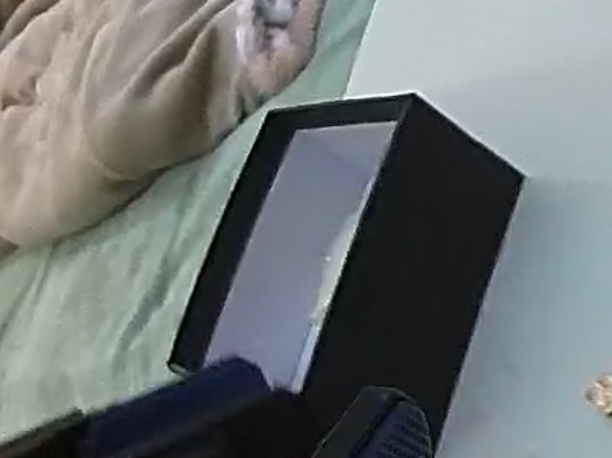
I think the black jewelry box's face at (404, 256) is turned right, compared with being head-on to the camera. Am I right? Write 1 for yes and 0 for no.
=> 1
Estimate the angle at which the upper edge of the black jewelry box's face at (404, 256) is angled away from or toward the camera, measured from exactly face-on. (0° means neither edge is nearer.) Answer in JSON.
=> {"direction": "toward", "degrees": 3}
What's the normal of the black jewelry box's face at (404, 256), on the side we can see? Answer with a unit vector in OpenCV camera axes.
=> x=0.51, y=0.03, z=-0.86
